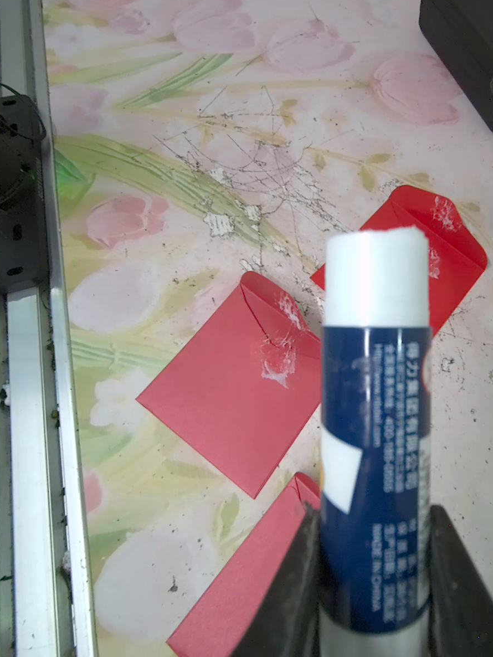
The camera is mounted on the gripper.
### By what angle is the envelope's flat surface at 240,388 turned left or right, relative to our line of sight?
Left by 14°.

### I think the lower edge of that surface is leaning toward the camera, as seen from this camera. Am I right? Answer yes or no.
Yes.

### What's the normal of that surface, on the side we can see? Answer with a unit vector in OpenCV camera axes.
x=-0.22, y=-0.36, z=-0.91

